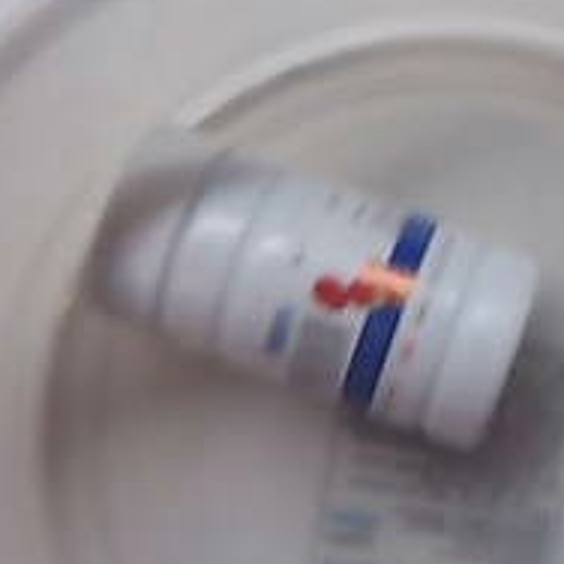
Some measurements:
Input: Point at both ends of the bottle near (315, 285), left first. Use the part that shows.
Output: (106, 209) and (514, 358)
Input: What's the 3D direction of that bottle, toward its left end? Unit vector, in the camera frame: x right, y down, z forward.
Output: x=-0.93, y=-0.35, z=0.08
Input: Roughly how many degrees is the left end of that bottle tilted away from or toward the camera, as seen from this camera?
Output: 3 degrees away
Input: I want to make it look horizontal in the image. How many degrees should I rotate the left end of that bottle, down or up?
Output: turn it 20 degrees down
